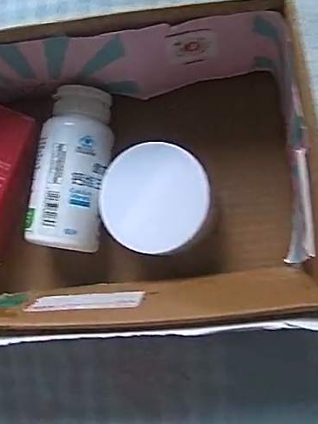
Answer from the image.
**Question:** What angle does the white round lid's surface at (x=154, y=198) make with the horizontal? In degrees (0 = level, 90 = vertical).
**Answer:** 4 degrees.

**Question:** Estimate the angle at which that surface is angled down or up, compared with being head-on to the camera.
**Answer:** Up by 8 degrees.

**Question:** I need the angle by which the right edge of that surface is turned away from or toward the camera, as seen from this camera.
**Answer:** Toward the camera by 15 degrees.

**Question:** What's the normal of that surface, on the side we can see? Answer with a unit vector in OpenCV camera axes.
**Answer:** x=-0.25, y=-0.11, z=-0.96

